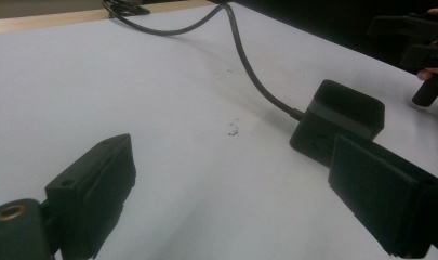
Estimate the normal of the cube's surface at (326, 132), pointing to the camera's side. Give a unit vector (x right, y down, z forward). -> (-0.51, 0.47, -0.72)
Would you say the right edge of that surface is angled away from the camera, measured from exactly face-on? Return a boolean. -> False
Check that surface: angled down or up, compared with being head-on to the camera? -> Down
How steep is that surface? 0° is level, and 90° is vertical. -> 88 deg
